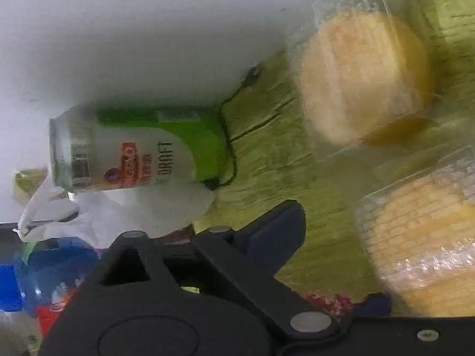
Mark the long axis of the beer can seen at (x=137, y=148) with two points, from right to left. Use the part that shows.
(x=227, y=146) and (x=50, y=150)

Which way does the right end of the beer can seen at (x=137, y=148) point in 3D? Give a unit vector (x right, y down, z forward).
[0.86, -0.09, 0.50]

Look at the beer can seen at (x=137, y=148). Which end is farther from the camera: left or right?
right

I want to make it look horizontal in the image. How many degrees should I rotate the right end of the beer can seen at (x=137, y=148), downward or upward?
turn it 1° down

